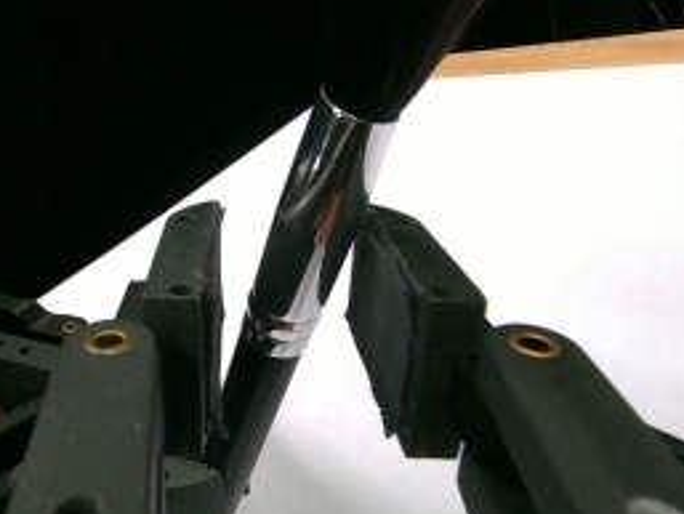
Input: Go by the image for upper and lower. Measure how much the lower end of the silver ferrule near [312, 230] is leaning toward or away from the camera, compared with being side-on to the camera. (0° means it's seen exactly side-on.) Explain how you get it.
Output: Ends: lower [264, 353]; upper [361, 104]
Axis, upper to lower (right, down, forward): (-0.35, 0.81, 0.47)
Result: 28 degrees away from the camera.
